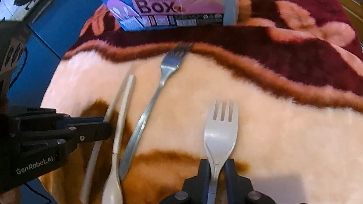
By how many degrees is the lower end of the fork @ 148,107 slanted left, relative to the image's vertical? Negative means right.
25
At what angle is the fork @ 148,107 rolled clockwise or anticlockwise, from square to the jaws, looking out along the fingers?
Clockwise by 22 deg.
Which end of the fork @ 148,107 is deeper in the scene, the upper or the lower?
The upper end.
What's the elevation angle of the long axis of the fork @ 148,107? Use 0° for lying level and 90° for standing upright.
2 deg.
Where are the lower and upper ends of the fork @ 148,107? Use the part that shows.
120,180 and 185,39
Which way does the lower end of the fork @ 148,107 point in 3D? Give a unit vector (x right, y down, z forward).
(-0.39, 0.88, -0.28)
